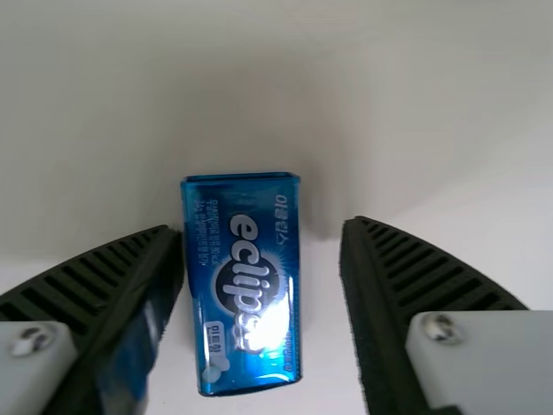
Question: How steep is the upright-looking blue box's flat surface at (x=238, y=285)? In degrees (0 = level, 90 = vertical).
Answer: 5°

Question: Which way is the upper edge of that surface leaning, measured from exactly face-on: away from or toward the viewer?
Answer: toward

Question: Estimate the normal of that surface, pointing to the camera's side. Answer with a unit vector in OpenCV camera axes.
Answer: (0.15, 0.18, -0.97)

